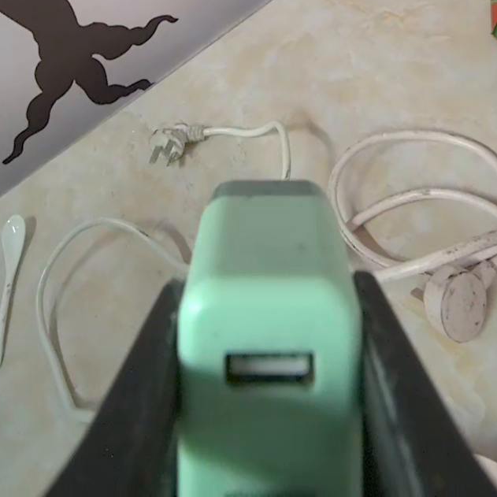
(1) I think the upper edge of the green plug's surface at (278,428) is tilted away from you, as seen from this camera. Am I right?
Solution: No.
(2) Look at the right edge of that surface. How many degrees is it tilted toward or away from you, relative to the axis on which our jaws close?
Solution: 0 deg.
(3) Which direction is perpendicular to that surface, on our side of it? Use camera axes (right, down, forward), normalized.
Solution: (-0.03, 0.38, -0.93)
